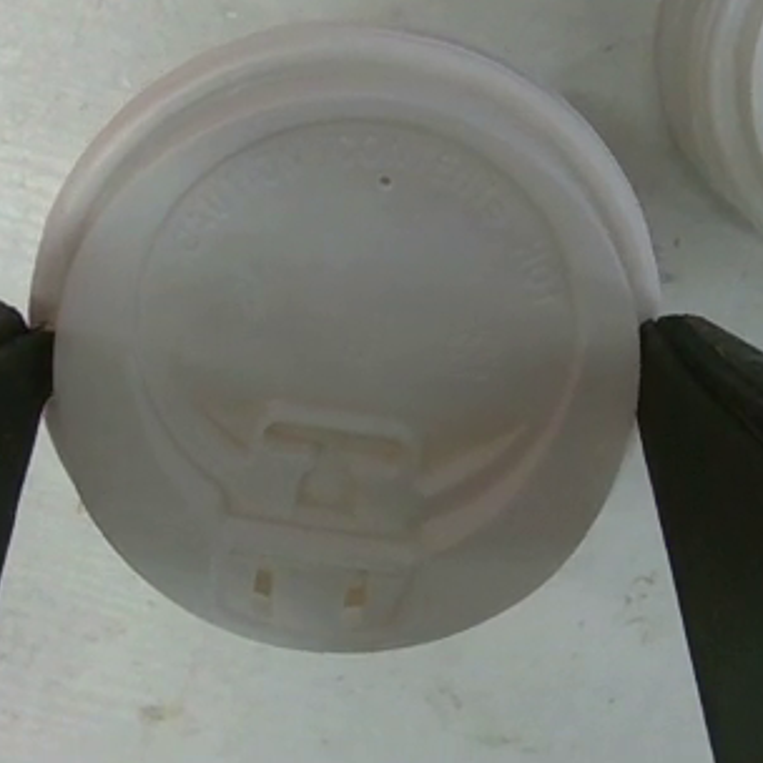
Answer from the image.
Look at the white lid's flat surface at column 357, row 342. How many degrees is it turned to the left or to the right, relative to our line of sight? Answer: 0°
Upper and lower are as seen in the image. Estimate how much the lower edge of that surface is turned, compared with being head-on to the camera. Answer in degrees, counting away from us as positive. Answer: 20
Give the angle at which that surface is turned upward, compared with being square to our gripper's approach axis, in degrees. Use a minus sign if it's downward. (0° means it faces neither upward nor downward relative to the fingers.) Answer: 38
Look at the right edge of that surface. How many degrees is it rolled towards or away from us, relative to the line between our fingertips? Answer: 0°
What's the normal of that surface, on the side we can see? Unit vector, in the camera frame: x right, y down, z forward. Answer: x=0.02, y=0.37, z=-0.93
